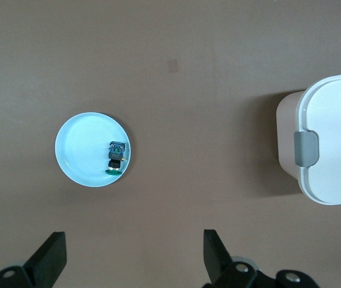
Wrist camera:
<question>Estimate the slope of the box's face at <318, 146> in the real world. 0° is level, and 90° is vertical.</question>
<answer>1 deg.</answer>
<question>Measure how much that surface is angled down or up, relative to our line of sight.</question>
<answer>Down by 11 deg.</answer>
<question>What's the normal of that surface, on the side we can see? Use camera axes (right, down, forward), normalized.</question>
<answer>[0.07, 0.15, -0.99]</answer>
